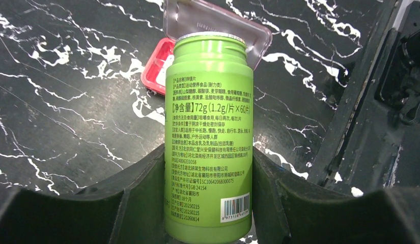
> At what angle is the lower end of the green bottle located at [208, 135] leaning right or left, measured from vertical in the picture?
left by 3°
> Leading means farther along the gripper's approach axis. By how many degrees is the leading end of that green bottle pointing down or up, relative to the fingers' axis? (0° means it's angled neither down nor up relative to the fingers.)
up by 38°
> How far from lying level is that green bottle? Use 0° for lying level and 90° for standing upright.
13°
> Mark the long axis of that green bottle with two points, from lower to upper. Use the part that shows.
[203, 243] and [213, 31]
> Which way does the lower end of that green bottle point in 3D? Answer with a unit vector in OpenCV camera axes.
x=-0.05, y=1.00, z=-0.04
